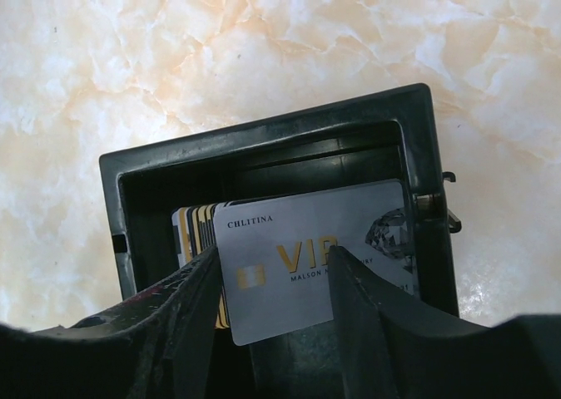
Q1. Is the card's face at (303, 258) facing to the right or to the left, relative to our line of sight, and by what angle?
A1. Right by 20°

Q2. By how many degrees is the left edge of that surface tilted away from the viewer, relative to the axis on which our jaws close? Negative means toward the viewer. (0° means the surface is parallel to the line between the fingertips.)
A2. -16

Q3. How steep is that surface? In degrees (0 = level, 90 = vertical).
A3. 35°

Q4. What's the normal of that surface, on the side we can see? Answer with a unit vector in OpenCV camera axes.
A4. [0.27, 0.02, -0.96]

